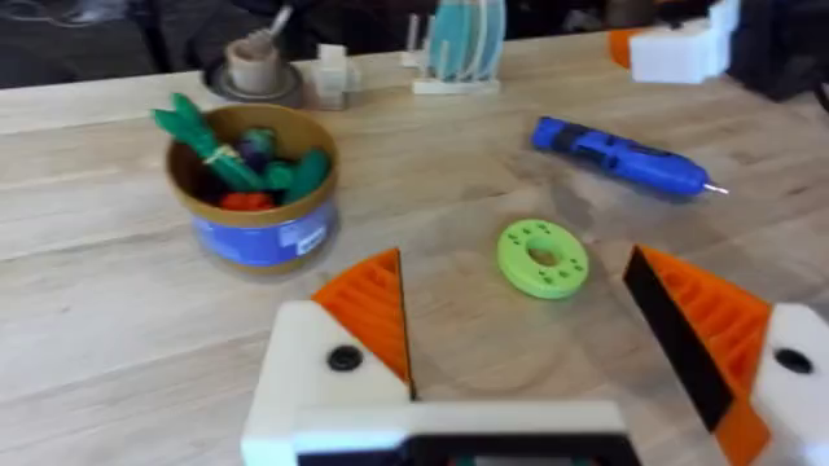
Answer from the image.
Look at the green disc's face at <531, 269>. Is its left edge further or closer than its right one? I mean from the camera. closer
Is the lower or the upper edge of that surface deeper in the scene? upper
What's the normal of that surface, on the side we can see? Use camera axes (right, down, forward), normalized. [0.13, -0.64, -0.76]
